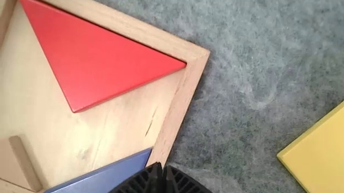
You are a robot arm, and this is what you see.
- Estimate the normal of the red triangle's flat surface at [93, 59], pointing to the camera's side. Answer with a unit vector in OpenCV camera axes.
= x=-0.02, y=-0.06, z=-1.00
